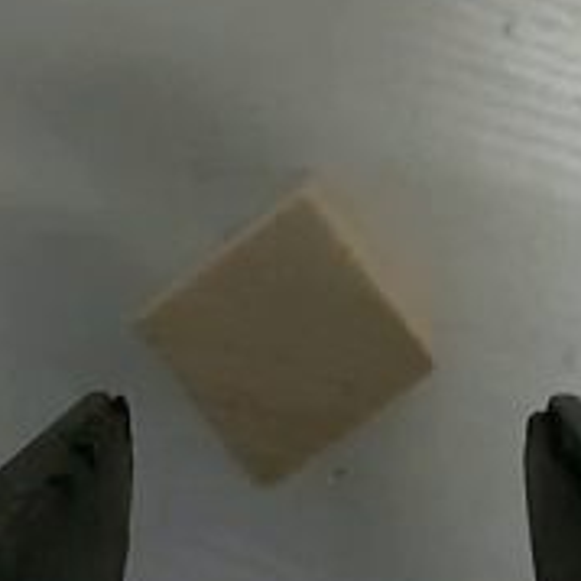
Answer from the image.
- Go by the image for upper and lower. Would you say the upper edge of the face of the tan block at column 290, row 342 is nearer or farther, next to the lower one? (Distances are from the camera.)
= nearer
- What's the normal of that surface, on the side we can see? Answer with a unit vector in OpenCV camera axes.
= x=-0.08, y=0.16, z=-0.98
